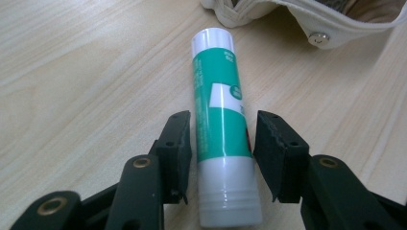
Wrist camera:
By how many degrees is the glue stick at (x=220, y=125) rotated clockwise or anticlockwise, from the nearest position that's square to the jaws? 5° anticlockwise
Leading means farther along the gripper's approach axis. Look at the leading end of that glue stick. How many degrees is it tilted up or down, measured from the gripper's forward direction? 51° up
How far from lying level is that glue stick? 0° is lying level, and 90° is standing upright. 1°
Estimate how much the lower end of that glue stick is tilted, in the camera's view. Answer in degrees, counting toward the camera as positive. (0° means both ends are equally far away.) 23
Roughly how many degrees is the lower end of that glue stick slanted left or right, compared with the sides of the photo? 6° right
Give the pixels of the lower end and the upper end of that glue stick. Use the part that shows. (x=230, y=226) and (x=210, y=28)
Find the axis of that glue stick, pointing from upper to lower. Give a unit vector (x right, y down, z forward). [0.06, 0.93, -0.37]
